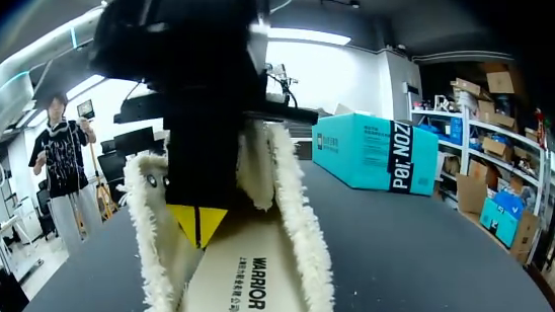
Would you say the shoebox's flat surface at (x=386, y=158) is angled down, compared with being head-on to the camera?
yes
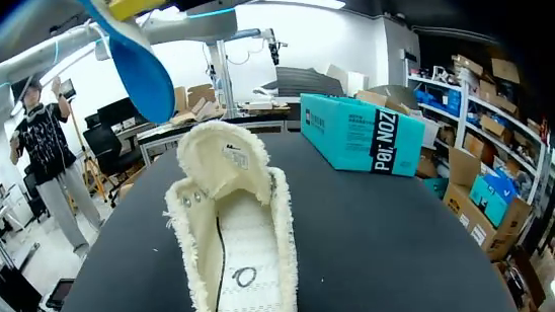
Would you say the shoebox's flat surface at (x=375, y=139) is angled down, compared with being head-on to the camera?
yes
